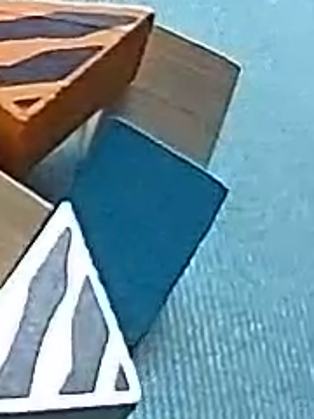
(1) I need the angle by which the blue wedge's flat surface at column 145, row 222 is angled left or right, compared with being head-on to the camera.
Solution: 8 deg right.
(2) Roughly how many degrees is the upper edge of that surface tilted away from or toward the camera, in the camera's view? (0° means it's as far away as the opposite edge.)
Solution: 4 deg away from the camera.
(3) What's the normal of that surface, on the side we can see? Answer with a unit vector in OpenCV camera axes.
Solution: [0.15, -0.09, -0.98]
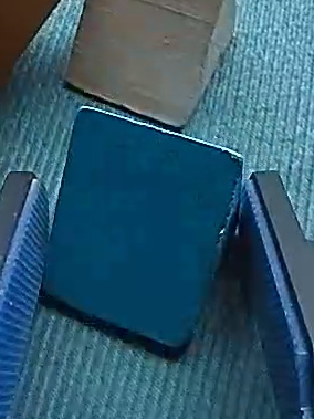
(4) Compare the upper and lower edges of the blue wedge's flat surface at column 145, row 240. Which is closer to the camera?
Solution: The upper edge.
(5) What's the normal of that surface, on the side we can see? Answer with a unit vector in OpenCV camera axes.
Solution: [-0.30, 0.29, -0.91]
